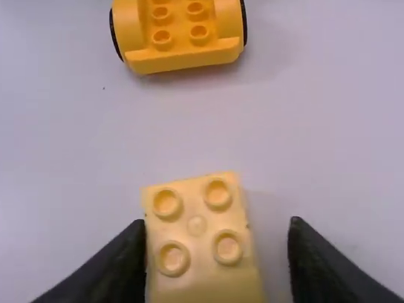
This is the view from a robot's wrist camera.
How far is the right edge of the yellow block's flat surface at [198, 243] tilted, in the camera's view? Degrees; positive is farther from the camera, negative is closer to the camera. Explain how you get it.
Normal (right, down, forward): x=-0.10, y=-0.38, z=-0.92
Result: -6

